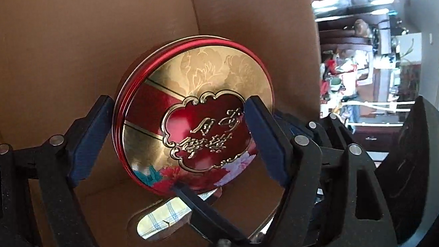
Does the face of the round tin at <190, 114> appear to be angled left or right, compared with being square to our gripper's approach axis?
Right
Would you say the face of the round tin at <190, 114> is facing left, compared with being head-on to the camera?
Nope
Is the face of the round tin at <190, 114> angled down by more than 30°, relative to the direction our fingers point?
Nope
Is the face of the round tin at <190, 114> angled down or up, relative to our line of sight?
Down
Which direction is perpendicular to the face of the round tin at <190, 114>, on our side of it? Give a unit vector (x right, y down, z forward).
(0.50, 0.37, -0.78)
